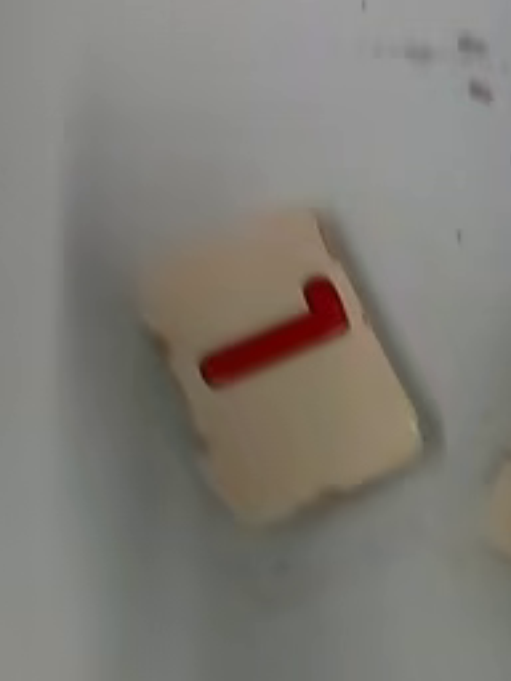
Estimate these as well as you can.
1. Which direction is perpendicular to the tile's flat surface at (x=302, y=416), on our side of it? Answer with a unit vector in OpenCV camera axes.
[0.19, -0.01, -0.98]
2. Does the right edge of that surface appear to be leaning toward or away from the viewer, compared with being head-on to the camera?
away
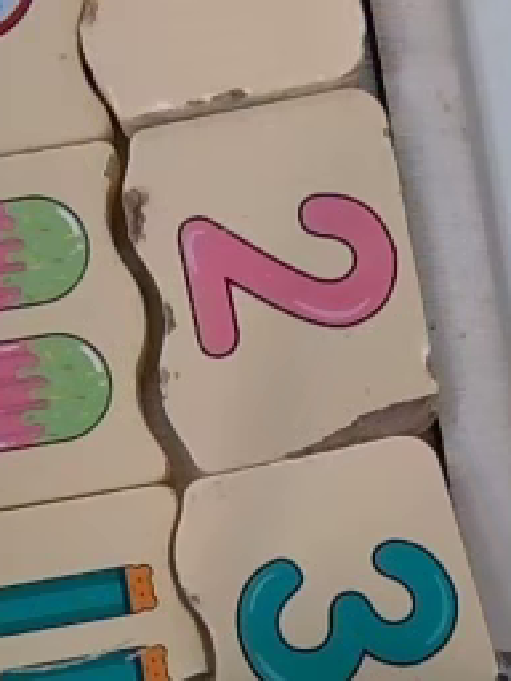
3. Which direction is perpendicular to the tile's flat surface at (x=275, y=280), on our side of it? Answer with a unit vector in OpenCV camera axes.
[0.03, -0.23, -0.97]
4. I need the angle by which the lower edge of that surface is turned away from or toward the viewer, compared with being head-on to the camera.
toward by 17 degrees
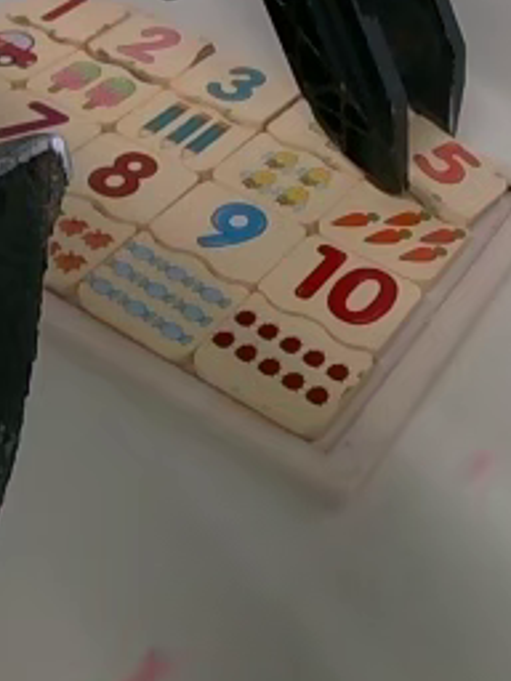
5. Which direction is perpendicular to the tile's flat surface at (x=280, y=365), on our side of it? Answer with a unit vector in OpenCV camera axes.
[0.04, -0.63, -0.78]
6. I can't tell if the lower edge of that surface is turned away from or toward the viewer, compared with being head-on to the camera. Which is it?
toward
